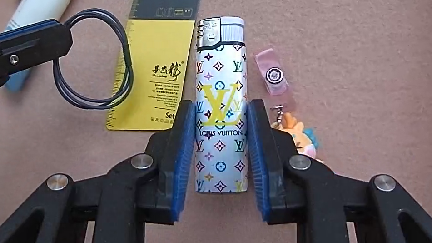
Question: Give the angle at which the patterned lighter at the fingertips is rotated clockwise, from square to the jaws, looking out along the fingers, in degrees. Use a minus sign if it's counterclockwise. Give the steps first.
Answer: Ends: upper x=221, y=17; lower x=219, y=192
Axis, lower to upper (right, down, forward): (0.01, -1.00, 0.07)
Fingers: (0.01, -0.54, 0.84)
Result: 1

